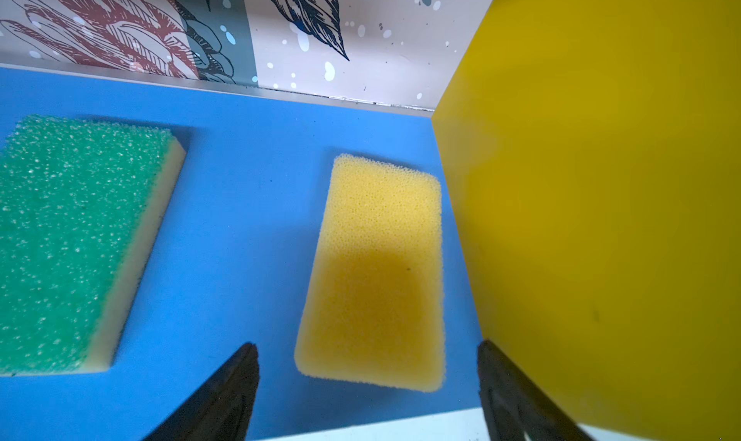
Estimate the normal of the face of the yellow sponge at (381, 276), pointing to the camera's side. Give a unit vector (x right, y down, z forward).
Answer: x=0.26, y=-0.37, z=-0.89
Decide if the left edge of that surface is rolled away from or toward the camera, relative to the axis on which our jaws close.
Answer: Toward
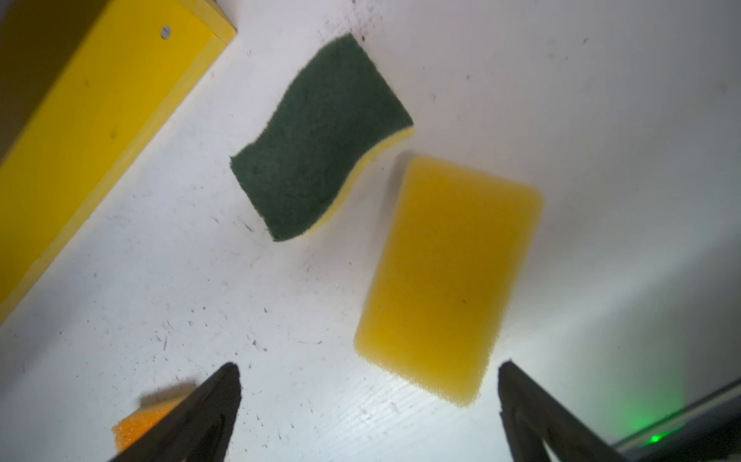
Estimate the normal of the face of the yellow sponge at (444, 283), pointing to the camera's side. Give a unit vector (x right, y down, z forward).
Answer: x=-0.26, y=0.02, z=-0.97
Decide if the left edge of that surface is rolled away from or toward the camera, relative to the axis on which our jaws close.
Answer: Away
